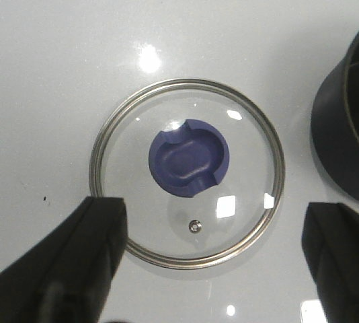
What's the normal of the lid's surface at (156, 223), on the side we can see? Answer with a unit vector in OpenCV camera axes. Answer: (-0.05, -0.17, -0.98)
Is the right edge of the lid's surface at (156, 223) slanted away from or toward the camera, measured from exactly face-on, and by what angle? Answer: 7 degrees toward the camera
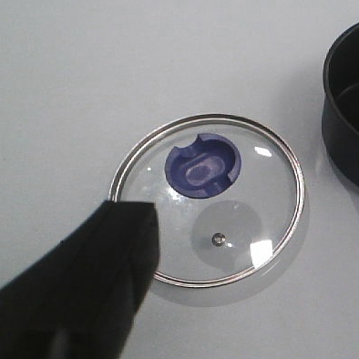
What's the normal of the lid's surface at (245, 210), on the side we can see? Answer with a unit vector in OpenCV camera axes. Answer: (-0.17, -0.46, -0.87)
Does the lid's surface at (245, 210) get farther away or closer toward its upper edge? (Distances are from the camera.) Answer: farther away
